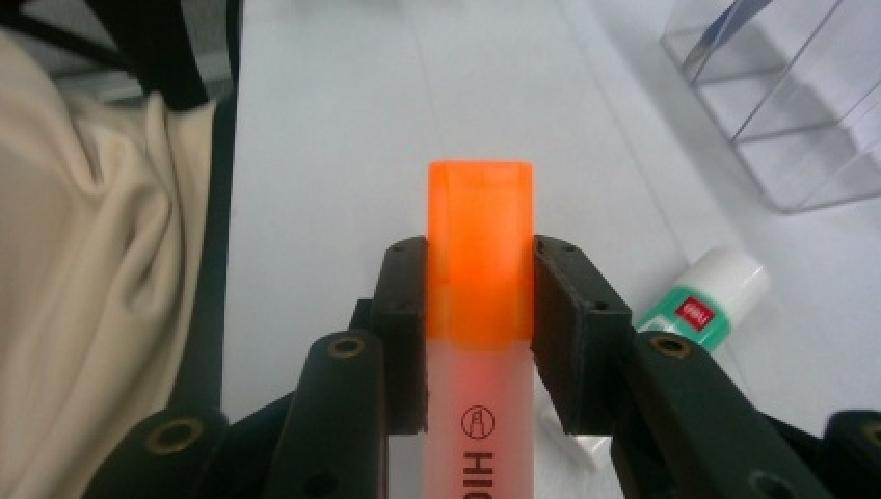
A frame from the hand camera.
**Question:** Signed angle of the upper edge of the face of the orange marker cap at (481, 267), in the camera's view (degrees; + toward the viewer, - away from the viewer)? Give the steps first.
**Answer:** Normal (right, down, forward): (0.02, -0.03, -1.00)
Result: 0

